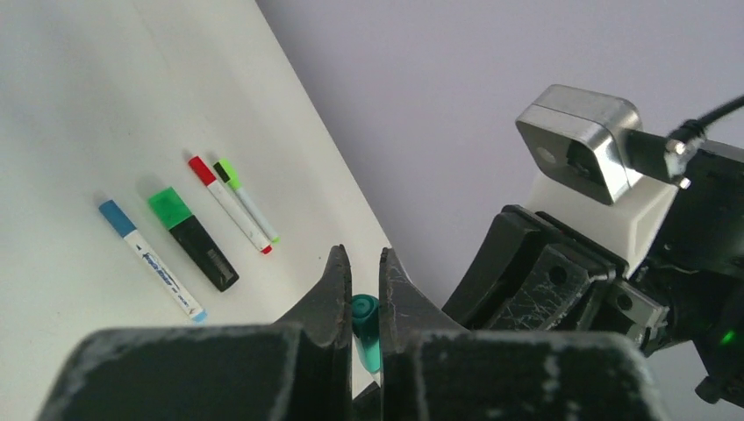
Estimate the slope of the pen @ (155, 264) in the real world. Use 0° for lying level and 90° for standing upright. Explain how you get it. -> Ends: upper (104, 202); lower (202, 321)
Axis, lower to upper (right, down, forward): (-0.55, -0.81, -0.18)
Up: (0.75, -0.40, -0.54)
Result: 0 deg.
